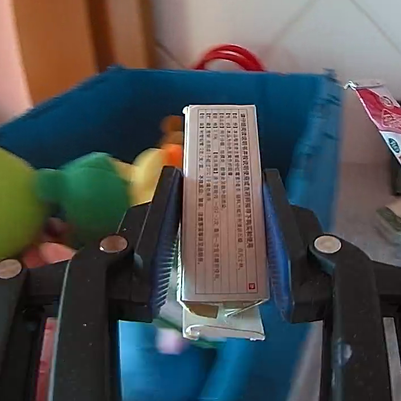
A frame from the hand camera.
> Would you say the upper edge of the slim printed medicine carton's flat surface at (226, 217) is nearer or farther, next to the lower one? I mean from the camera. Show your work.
Normal (right, down, forward): [-0.10, -0.40, -0.91]
Result: Farther
